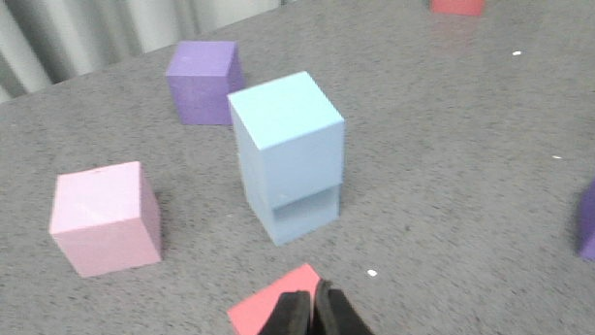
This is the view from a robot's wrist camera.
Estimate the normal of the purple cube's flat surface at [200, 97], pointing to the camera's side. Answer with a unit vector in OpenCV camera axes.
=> [-0.09, 0.71, -0.69]
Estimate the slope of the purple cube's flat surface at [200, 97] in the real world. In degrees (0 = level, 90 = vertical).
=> 90°
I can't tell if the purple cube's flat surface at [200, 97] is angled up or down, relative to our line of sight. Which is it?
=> Down
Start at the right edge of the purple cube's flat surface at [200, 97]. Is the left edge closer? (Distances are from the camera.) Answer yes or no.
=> No
